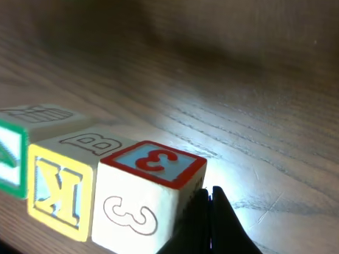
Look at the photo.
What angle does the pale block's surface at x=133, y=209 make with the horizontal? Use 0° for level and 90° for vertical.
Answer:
4°
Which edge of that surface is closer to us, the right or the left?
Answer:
right
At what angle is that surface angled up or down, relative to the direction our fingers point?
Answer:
up by 20°
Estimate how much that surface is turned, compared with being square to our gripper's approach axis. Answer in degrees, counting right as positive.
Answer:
-21
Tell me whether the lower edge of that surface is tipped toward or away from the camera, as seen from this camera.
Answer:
away
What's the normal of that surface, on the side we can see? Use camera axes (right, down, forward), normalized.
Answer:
x=-0.47, y=0.10, z=-0.88
